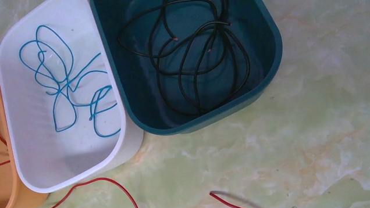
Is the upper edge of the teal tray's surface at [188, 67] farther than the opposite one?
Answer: Yes
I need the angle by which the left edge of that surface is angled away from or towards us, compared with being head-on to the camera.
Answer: Away from us by 20°
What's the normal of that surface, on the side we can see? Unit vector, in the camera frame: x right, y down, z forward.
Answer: [-0.32, -0.28, -0.90]
